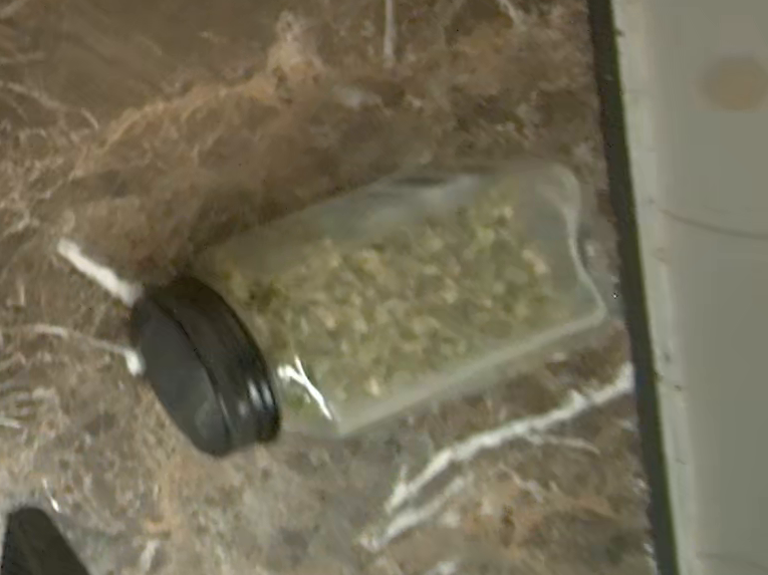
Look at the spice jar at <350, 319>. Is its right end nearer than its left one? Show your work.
Ends: right <616, 229>; left <150, 387>
Axis, left to right (right, down, forward): x=0.72, y=-0.32, z=0.62
Result: nope
